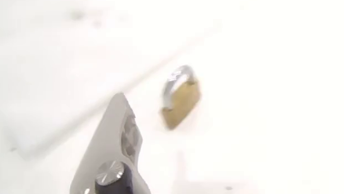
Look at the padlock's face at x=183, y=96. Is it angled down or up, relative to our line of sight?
Down
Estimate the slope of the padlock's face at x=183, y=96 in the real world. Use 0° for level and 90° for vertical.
86 degrees
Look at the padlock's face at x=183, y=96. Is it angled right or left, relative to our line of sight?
Right
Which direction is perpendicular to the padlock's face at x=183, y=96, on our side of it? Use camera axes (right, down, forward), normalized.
x=0.74, y=0.48, z=-0.47
